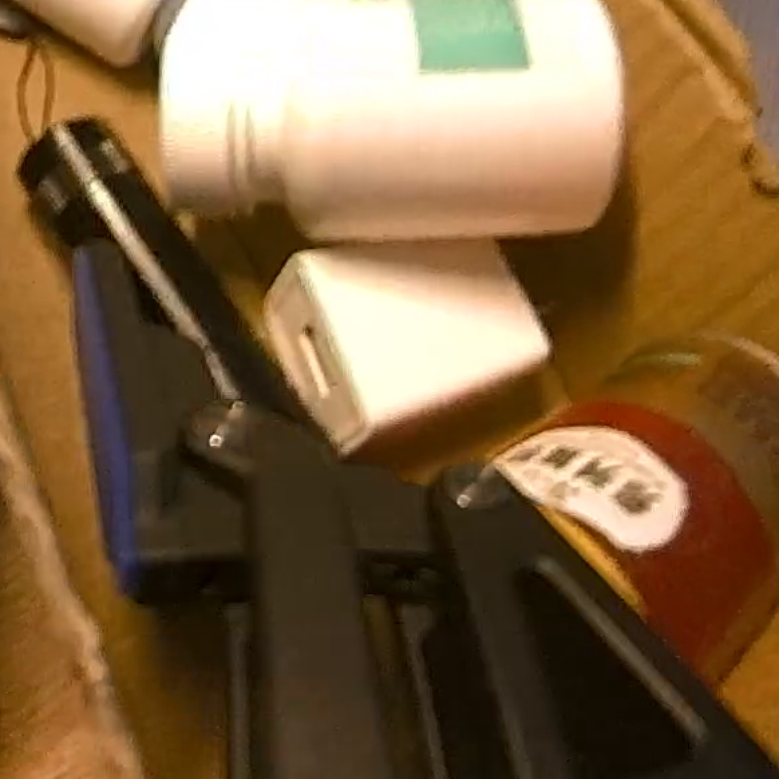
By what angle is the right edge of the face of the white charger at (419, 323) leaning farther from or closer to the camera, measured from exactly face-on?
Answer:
27° farther
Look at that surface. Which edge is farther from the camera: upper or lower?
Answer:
Upper
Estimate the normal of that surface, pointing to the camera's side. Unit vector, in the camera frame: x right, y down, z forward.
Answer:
[0.41, -0.30, -0.86]
